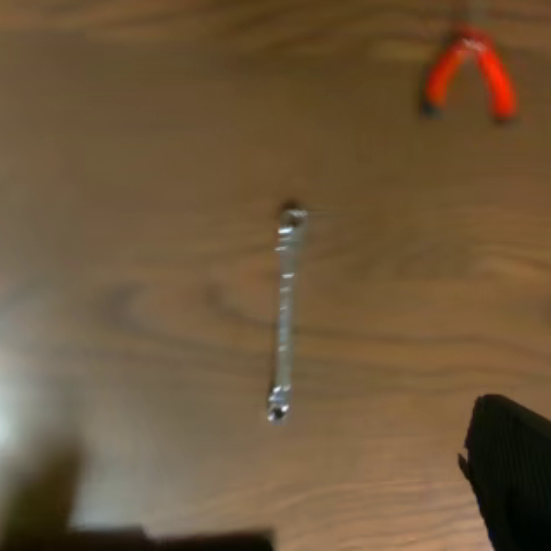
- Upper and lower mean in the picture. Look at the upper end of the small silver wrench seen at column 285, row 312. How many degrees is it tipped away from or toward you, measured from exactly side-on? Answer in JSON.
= {"direction": "toward", "degrees": 7}
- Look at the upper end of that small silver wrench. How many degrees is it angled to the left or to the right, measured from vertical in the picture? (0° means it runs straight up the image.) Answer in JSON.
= {"direction": "right", "degrees": 3}
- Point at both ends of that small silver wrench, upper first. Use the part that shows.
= column 291, row 205 and column 279, row 423
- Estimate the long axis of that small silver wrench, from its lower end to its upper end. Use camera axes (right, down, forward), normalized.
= [0.06, -1.00, -0.06]
